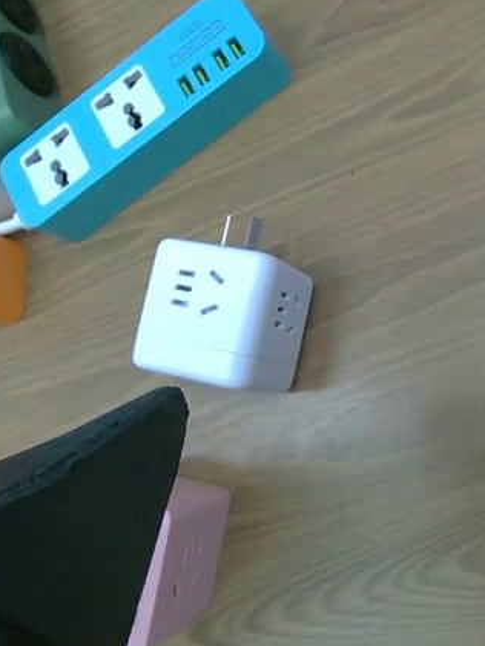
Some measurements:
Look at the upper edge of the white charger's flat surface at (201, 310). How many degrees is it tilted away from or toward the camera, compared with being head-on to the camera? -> 10 deg away from the camera
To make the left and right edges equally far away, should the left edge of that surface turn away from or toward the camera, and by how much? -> turn it 31 deg toward the camera
